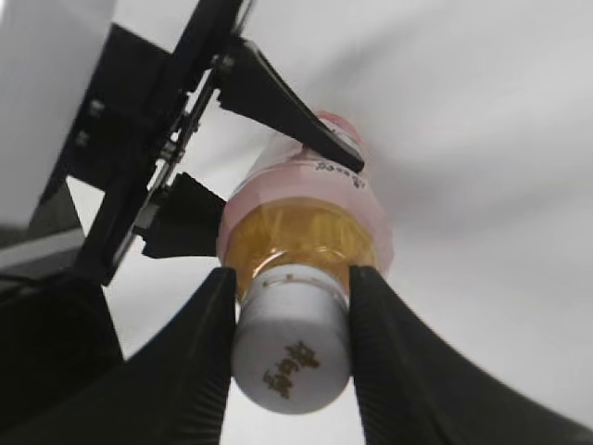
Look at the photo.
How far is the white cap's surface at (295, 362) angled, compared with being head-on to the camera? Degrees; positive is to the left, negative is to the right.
2
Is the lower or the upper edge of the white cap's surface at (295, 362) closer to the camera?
Upper
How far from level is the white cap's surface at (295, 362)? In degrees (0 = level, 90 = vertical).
24 deg
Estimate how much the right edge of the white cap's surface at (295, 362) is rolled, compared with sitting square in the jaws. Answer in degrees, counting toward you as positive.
3
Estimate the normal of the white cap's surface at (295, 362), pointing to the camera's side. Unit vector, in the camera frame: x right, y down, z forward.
(-0.03, 0.23, -0.97)
